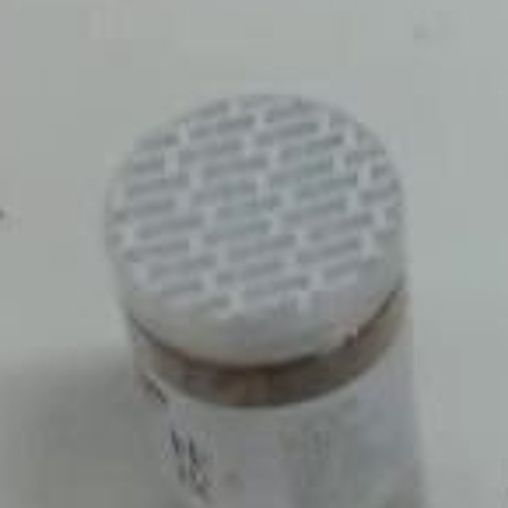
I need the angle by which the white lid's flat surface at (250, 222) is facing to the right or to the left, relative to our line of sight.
7° to the left
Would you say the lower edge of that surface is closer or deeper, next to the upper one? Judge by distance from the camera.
Closer
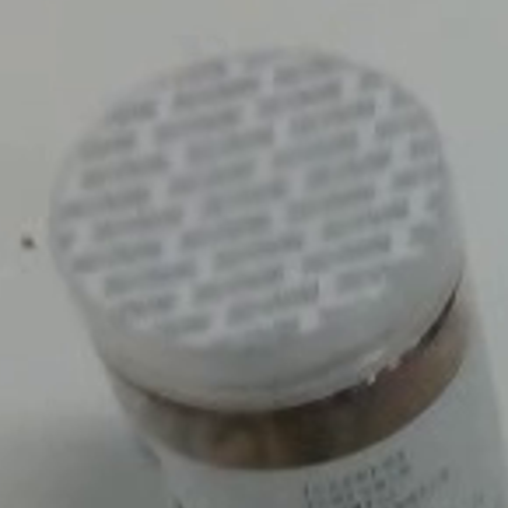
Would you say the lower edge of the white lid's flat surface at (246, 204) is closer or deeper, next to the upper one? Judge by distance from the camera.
Closer
